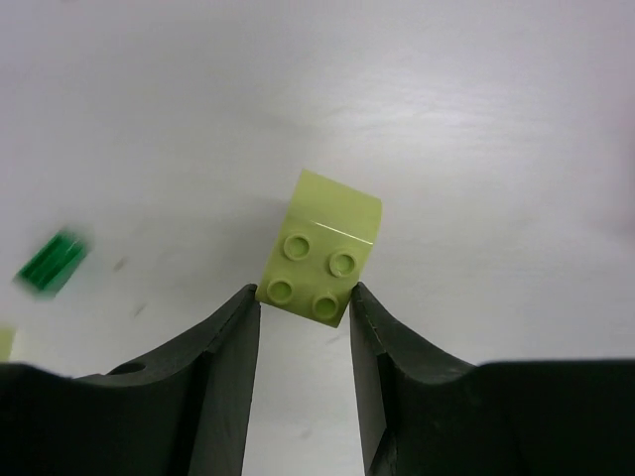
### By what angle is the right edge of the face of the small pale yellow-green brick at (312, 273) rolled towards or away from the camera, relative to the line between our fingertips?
away from the camera by 4 deg

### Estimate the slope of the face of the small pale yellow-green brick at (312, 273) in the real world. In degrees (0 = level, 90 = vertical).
2 deg

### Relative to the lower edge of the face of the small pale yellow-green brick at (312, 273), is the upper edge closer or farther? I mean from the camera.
closer

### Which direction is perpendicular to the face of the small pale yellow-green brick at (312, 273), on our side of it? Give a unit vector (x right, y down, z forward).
(0.05, 0.15, -0.99)

